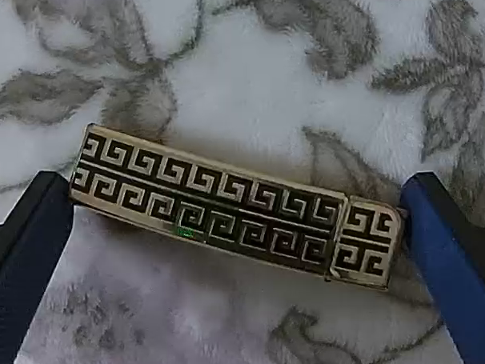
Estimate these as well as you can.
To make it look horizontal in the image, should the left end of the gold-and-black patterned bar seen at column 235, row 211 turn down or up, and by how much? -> Turn it down by 16 degrees
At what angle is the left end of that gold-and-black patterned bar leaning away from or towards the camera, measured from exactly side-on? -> Away from the camera by 3 degrees
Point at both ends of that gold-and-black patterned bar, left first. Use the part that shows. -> column 75, row 158 and column 399, row 252
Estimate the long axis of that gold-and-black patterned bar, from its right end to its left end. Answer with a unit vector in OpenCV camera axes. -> (-0.96, -0.28, 0.05)
